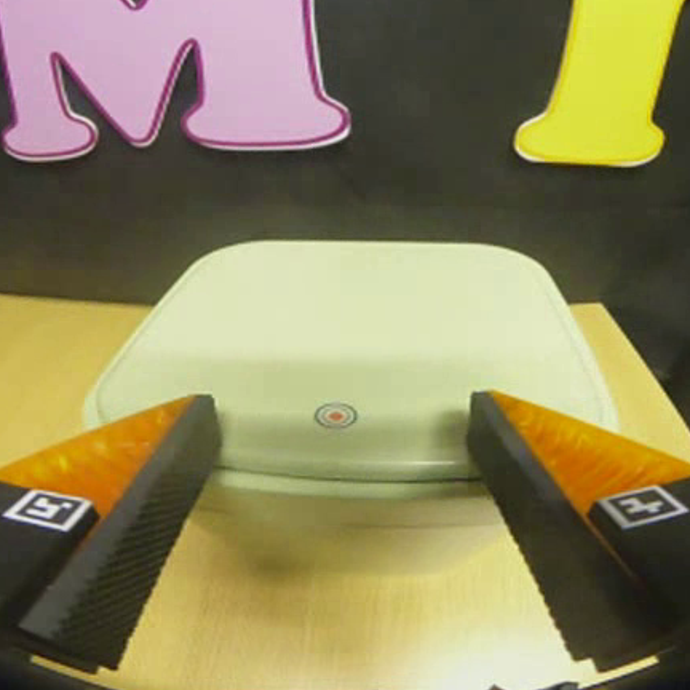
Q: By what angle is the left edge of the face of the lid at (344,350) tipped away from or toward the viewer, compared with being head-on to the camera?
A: 1° away
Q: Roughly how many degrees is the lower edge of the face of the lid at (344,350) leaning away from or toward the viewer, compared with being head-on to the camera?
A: 52° toward
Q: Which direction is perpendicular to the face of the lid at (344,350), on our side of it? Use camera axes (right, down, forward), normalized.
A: [-0.01, -0.79, -0.61]
